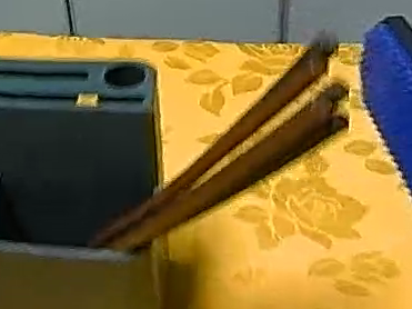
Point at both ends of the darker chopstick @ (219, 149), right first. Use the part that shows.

(338, 42) and (93, 247)

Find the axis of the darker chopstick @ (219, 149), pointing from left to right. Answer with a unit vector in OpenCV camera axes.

x=0.55, y=-0.48, z=-0.68

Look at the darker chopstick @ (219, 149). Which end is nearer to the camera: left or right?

Right.

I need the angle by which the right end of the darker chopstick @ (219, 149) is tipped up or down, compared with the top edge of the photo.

40 degrees up.

